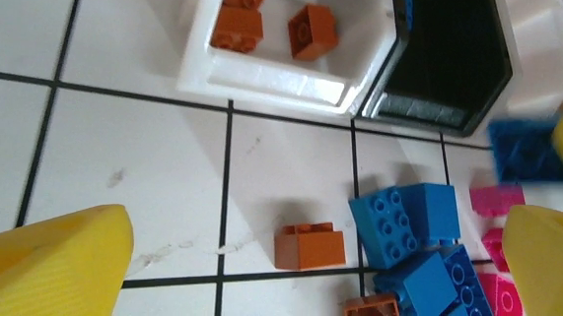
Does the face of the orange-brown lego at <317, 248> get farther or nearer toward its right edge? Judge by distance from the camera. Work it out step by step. Normal (right, down, forward): [0.41, -0.20, -0.89]
Result: farther
